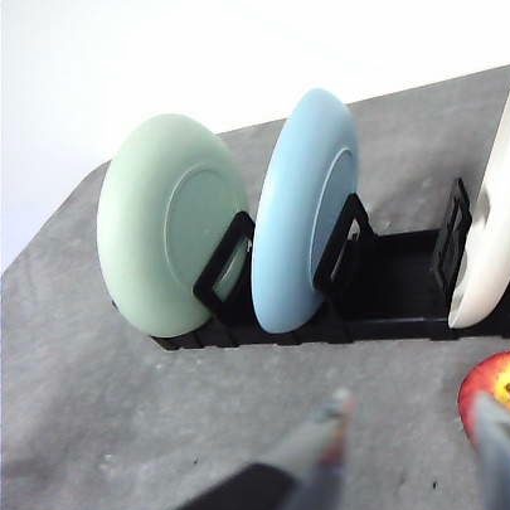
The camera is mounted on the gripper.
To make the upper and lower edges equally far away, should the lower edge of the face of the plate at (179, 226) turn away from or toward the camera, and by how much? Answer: Turn it 6° toward the camera.
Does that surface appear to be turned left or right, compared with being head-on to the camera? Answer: Right.
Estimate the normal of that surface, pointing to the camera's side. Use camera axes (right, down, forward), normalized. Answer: [0.87, 0.08, -0.49]
